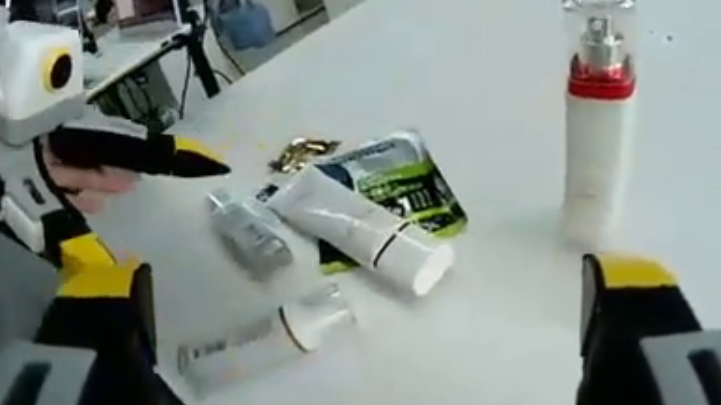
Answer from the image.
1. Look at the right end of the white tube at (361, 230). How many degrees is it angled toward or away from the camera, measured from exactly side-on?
toward the camera by 48°
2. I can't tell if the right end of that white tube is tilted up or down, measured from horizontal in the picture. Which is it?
down
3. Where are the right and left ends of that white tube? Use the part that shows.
(445, 274) and (279, 181)
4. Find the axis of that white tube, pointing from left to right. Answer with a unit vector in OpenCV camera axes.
(0.61, 0.31, -0.73)
